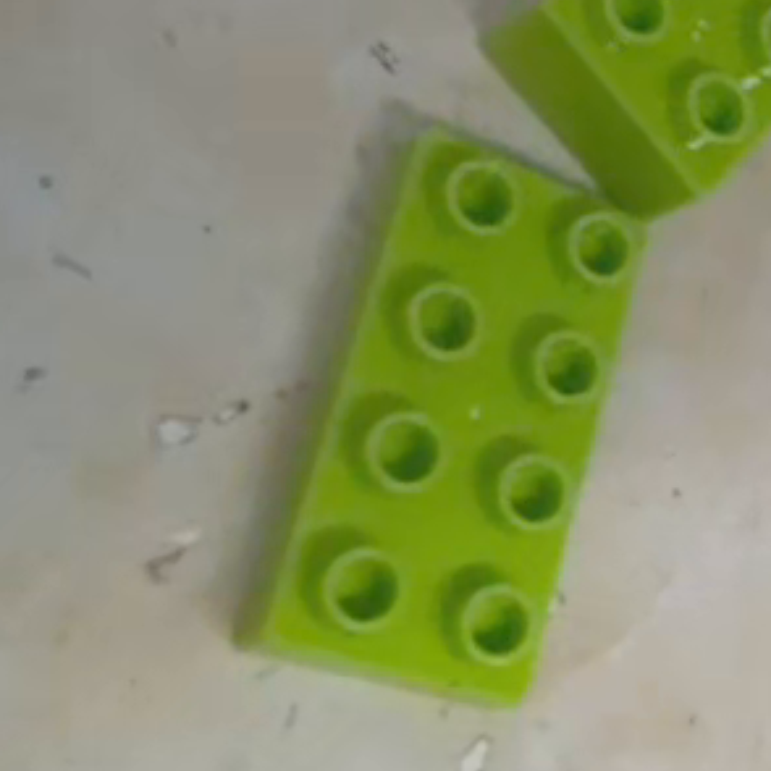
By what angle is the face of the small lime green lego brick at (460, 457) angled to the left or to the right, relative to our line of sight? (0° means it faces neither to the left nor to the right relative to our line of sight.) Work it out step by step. Normal (right, down, forward): x=0.38, y=-0.15, z=-0.91
Result: 24 degrees to the right
